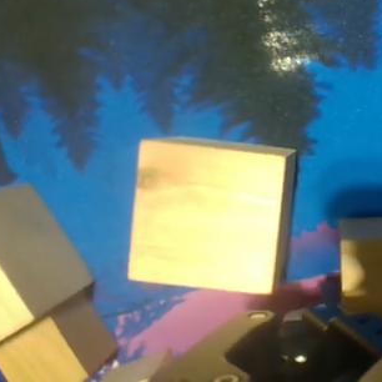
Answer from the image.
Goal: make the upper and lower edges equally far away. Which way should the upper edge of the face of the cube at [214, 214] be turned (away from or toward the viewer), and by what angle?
turn it 10° away from the viewer
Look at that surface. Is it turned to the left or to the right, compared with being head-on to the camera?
left
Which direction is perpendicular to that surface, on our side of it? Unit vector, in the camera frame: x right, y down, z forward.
[-0.25, 0.13, -0.96]
